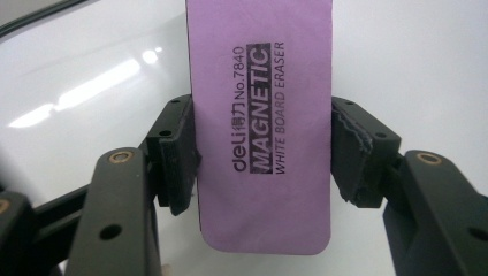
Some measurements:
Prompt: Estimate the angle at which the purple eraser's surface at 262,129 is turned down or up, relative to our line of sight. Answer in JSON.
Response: {"direction": "down", "degrees": 8}

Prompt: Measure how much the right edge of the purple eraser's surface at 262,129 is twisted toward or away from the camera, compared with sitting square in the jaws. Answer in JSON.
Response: {"direction": "toward", "degrees": 5}

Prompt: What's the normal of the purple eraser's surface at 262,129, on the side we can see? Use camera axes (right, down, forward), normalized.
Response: [-0.09, 0.18, -0.98]

